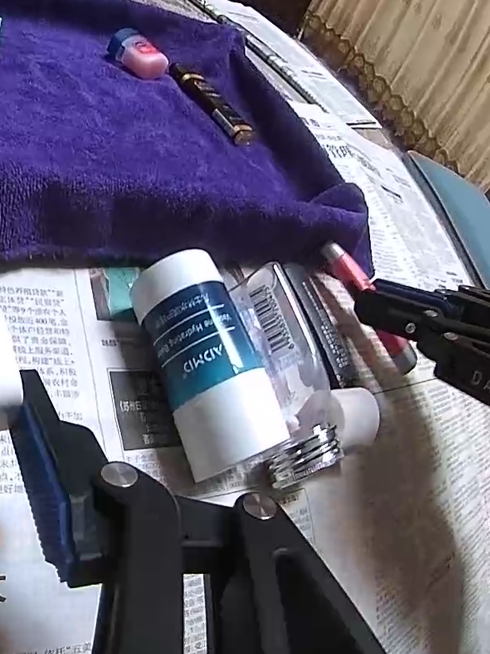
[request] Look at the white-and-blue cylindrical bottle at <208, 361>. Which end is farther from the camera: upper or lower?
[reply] upper
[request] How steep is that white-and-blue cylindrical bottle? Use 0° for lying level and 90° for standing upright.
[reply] 4°
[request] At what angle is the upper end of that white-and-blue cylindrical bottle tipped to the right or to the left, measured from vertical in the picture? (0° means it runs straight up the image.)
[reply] left by 19°
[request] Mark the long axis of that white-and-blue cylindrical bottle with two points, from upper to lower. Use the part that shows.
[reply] <168, 256> and <240, 467>
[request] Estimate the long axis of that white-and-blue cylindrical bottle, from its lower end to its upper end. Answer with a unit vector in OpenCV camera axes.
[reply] x=-0.40, y=-0.89, z=0.23
